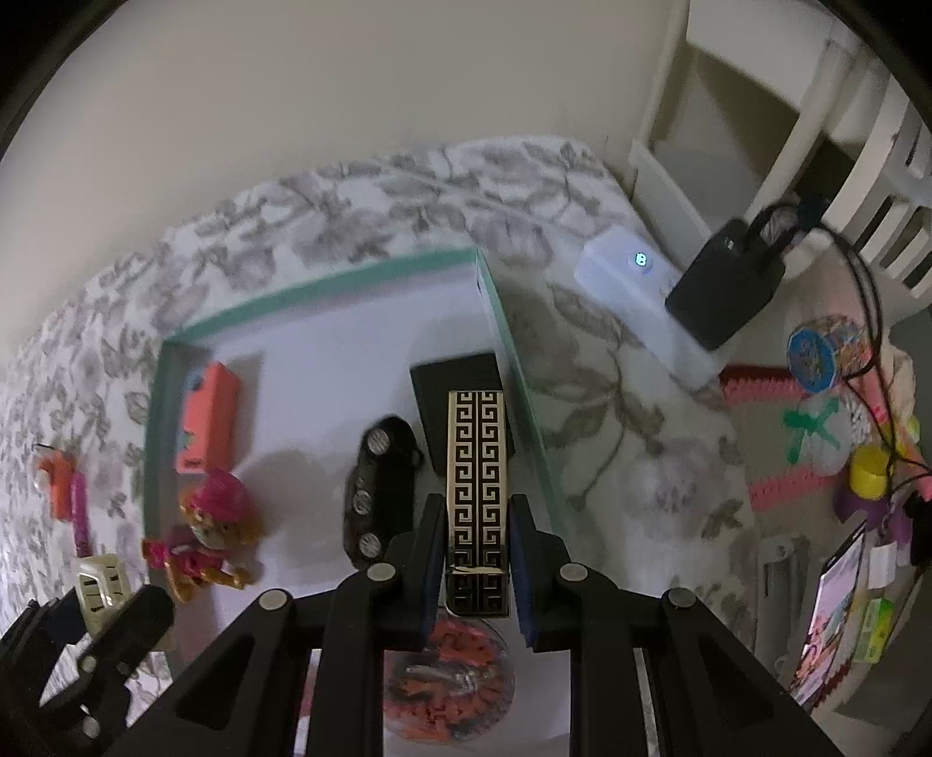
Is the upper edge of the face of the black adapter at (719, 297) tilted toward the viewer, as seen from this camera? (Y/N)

Y

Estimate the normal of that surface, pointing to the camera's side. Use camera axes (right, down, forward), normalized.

[-0.75, 0.61, -0.25]

